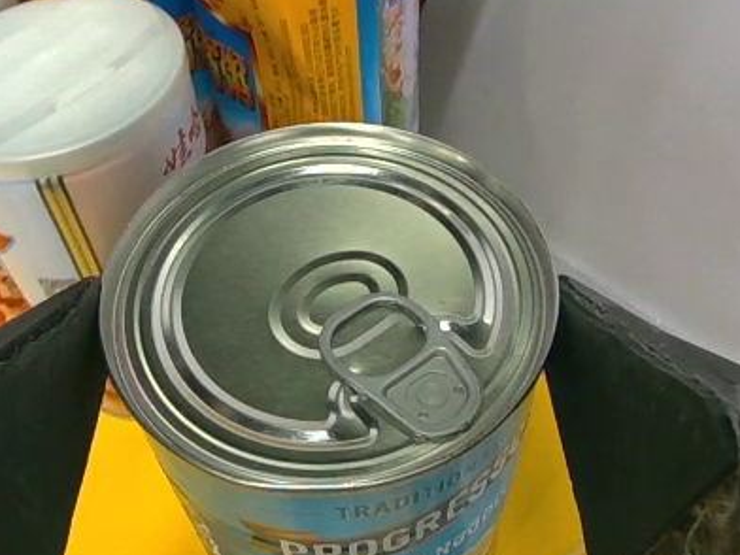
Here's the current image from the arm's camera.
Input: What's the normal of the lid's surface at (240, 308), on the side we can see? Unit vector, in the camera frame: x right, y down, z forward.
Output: x=-0.02, y=-0.62, z=-0.78
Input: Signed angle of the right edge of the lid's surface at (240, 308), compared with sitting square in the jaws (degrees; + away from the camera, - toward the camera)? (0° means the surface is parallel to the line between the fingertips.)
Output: -3
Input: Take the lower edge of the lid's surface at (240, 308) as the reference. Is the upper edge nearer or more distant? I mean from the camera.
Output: More distant.
